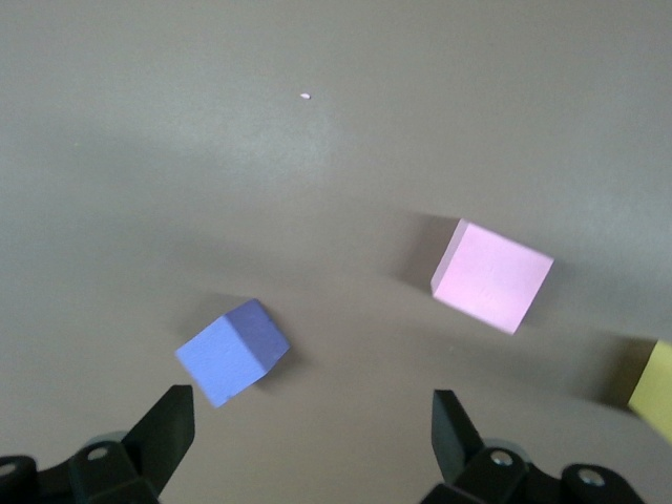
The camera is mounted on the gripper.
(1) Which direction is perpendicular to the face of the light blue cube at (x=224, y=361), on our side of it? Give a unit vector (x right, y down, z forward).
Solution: x=-0.20, y=0.13, z=-0.97
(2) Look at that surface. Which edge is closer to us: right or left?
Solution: the right edge
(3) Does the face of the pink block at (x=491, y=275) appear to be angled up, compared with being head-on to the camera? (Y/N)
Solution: N
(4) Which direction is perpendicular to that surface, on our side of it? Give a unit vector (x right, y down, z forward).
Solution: x=-0.18, y=0.13, z=-0.97
